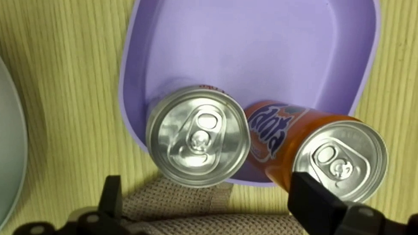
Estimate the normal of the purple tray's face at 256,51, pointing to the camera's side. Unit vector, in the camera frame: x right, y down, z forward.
[0.24, 0.13, -0.96]
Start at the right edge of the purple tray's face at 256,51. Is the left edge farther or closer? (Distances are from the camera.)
closer
